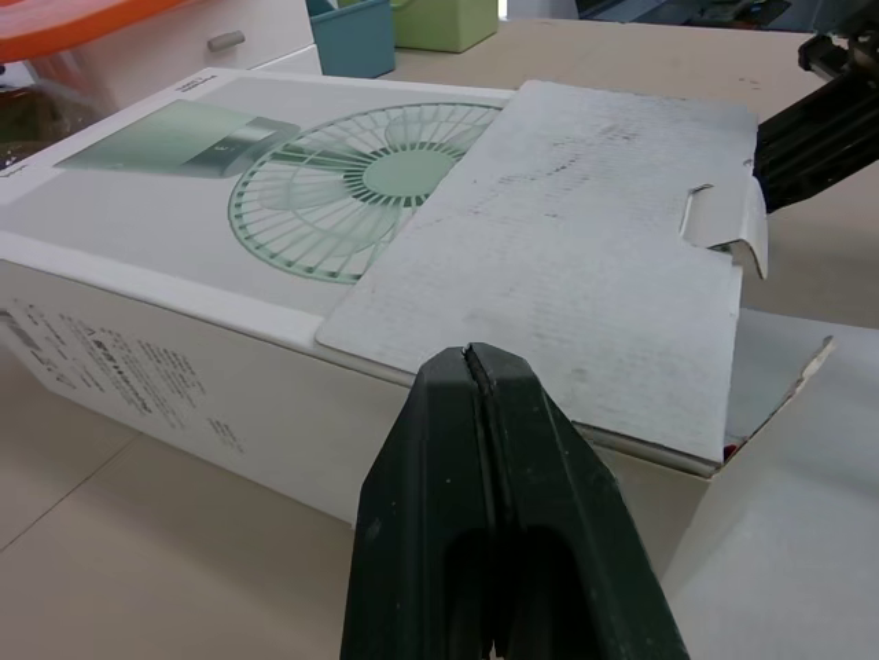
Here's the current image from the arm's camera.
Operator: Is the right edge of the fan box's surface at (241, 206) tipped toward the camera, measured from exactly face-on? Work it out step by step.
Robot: Normal (right, down, forward): x=-0.10, y=-0.72, z=-0.68
Result: yes
